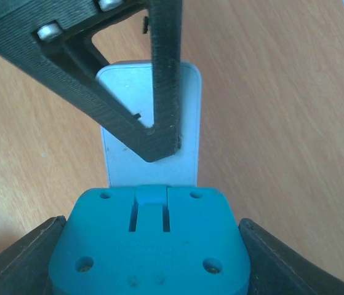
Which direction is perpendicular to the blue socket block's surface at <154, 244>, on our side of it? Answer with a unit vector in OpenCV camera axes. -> [0.03, -0.89, -0.46]
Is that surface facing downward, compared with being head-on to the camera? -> No.
